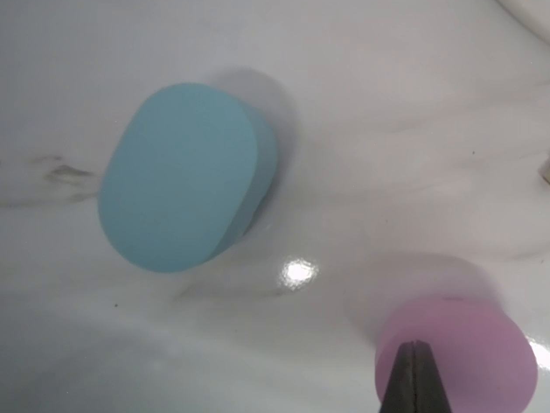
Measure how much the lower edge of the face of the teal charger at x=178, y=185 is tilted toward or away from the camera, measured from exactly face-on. 2° away from the camera
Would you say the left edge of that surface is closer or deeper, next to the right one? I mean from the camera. deeper
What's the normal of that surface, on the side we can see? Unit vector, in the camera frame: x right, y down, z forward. x=-0.37, y=0.09, z=-0.92
